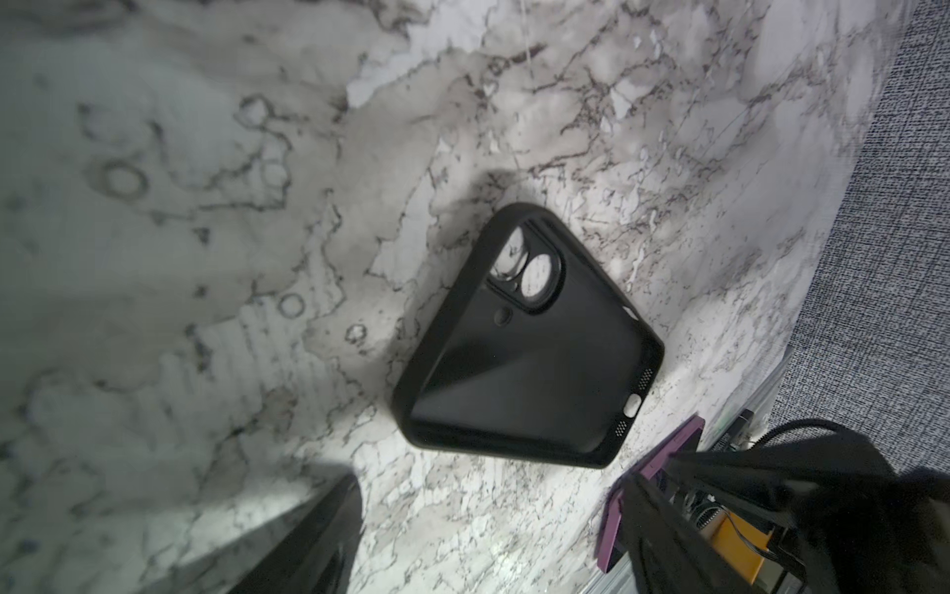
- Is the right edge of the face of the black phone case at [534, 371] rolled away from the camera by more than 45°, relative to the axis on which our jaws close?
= No
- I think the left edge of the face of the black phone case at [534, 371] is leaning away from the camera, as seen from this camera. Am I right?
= No
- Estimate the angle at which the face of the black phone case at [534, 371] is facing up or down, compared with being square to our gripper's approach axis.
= 3° up
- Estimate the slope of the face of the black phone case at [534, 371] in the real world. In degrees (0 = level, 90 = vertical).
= 1°
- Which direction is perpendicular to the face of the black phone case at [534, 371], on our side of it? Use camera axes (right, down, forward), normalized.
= (0.57, 0.30, -0.77)
